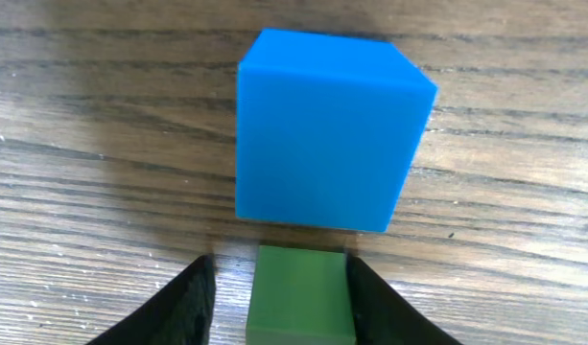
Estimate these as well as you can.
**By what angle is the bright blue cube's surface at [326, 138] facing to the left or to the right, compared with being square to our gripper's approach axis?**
To the left by 3°.

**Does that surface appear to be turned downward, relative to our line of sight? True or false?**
True.

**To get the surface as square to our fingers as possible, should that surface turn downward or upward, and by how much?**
Turn it upward by 4°.

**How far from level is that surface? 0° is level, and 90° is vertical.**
1°.

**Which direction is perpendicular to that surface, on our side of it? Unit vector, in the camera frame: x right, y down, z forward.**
x=-0.03, y=0.52, z=-0.86

